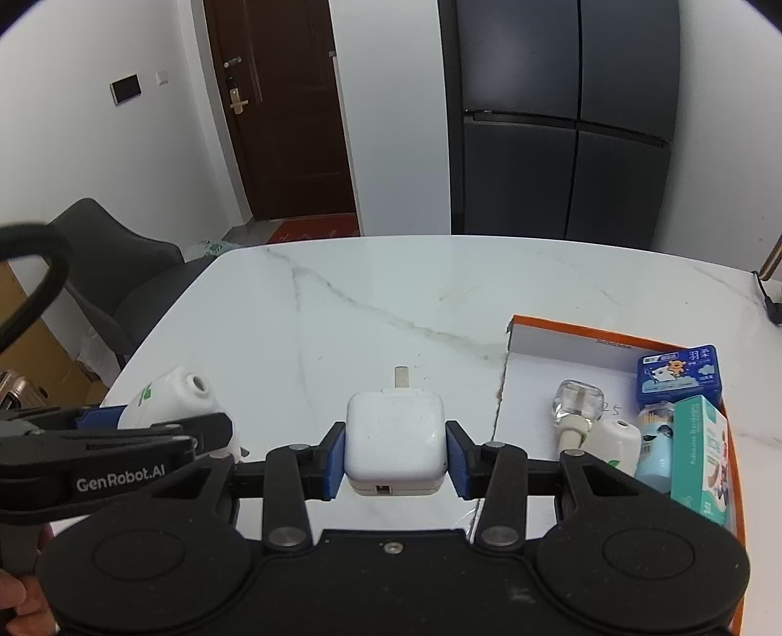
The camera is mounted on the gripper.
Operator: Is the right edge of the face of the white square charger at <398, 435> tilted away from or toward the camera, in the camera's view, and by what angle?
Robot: 0°.
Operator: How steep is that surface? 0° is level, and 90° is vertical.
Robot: 5°.
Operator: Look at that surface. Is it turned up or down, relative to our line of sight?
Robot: Up.
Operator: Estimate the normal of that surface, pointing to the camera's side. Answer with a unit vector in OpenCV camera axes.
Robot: [-0.02, -0.73, -0.68]
